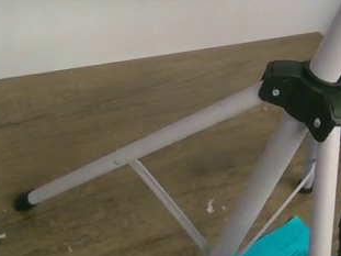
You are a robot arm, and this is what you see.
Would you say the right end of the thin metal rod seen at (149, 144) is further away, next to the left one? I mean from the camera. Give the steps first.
Ends: right (264, 92); left (28, 200)
Axis, left to right (right, down, forward): x=0.72, y=-0.34, z=-0.60
Result: nope

